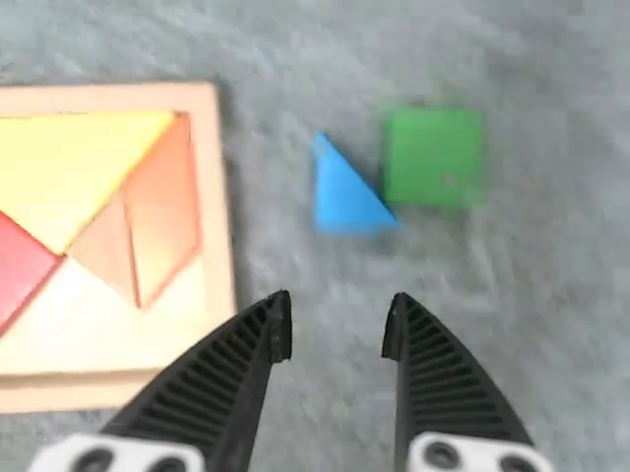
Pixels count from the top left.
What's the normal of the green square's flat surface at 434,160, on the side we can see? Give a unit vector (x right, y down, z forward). x=0.06, y=0.15, z=-0.99
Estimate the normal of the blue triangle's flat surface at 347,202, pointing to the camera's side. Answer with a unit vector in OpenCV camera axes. x=0.04, y=0.25, z=-0.97
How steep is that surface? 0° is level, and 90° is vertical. 4 deg
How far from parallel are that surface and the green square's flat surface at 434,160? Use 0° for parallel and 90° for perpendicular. 6 deg
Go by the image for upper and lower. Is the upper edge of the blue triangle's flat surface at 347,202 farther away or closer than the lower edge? closer
